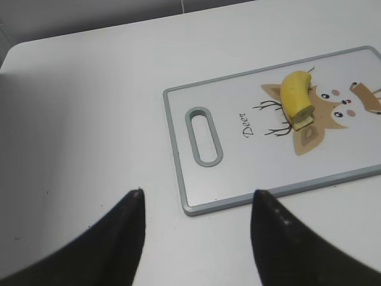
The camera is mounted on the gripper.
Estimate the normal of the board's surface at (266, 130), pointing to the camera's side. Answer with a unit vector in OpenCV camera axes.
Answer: (-0.10, -0.58, -0.81)
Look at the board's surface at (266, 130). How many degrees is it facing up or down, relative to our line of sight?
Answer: 38 degrees up.
